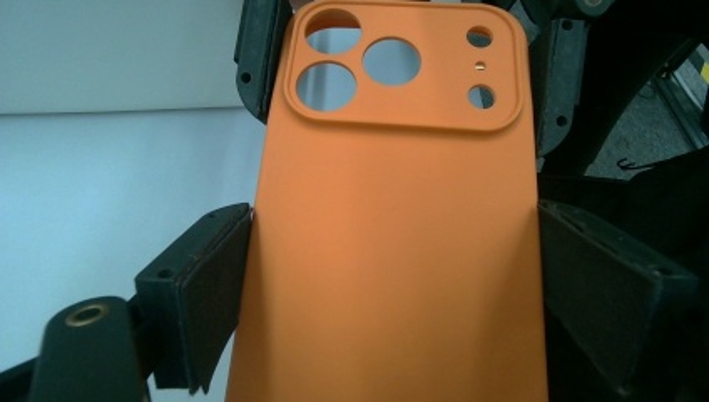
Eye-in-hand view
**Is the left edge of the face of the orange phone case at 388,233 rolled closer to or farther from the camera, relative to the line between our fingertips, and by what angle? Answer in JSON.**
{"direction": "farther", "degrees": 1}

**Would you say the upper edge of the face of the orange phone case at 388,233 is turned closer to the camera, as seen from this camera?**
no

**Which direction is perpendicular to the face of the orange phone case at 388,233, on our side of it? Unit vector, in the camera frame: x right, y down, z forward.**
[-0.02, -0.28, -0.96]

